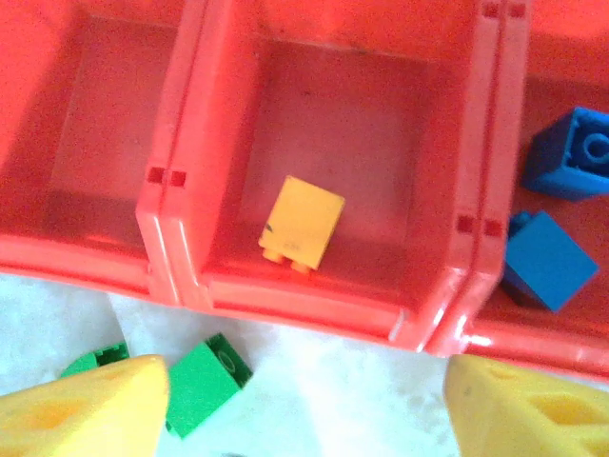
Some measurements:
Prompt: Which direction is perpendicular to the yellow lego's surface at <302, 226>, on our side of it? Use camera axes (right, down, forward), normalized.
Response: x=-0.02, y=-0.13, z=-0.99

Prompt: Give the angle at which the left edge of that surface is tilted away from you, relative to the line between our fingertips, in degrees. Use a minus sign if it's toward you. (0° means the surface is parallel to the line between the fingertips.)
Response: 1

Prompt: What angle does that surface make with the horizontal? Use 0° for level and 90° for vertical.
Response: 2 degrees

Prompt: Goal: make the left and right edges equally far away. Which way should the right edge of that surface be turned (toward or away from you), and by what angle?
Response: turn it away from me by 1 degree

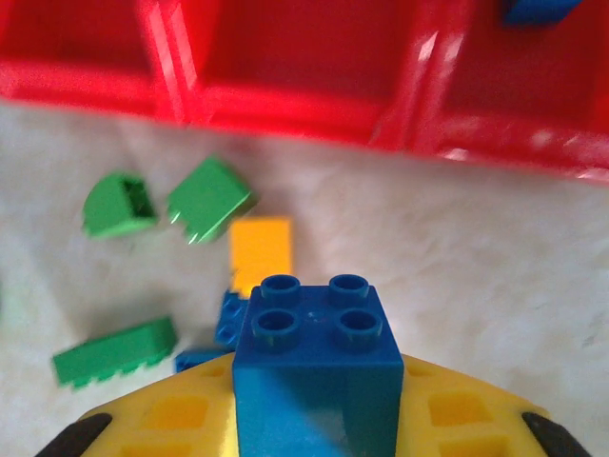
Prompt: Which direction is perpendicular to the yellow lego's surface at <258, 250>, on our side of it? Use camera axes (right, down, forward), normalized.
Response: x=-0.04, y=0.00, z=-1.00

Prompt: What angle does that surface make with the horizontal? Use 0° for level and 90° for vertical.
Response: 3 degrees

